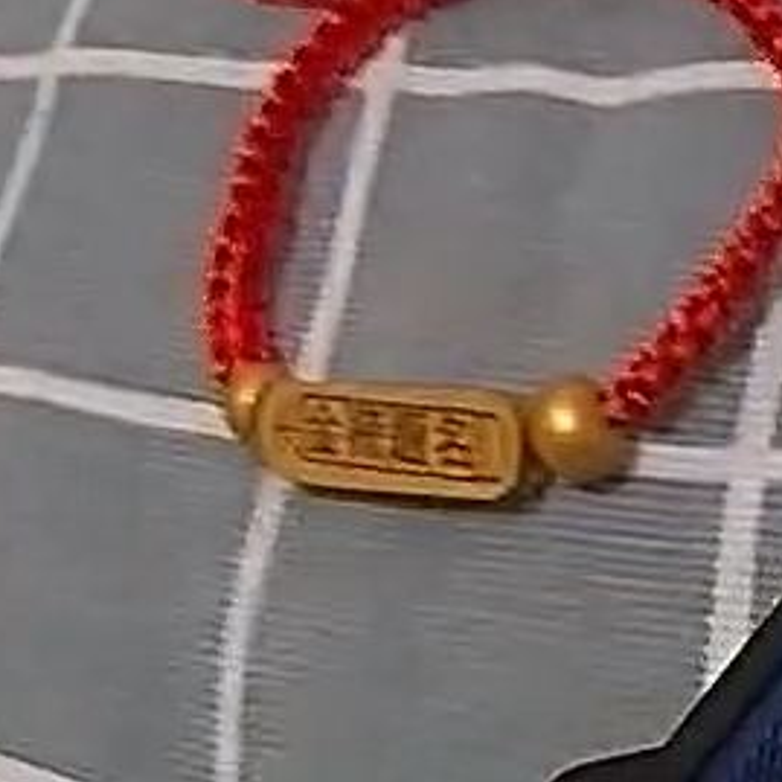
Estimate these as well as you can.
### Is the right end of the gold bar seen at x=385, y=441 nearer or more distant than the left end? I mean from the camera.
nearer

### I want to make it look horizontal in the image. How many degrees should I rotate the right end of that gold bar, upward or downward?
turn it 3 degrees upward

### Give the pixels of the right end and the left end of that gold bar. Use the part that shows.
x=530, y=448 and x=242, y=432

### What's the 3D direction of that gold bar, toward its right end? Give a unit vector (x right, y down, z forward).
(0.79, 0.01, -0.62)

